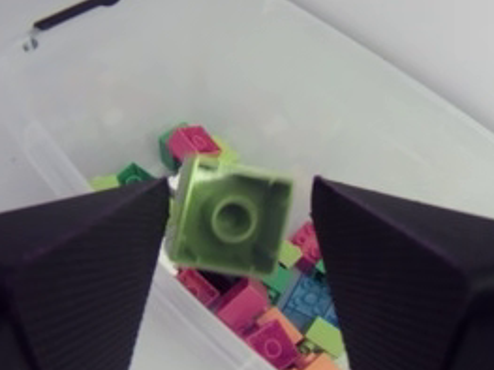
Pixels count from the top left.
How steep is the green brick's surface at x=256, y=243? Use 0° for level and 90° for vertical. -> 41°
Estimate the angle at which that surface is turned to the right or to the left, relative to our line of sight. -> right by 5°
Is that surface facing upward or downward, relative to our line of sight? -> down
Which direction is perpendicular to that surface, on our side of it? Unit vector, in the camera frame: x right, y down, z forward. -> [0.07, 0.15, -0.99]
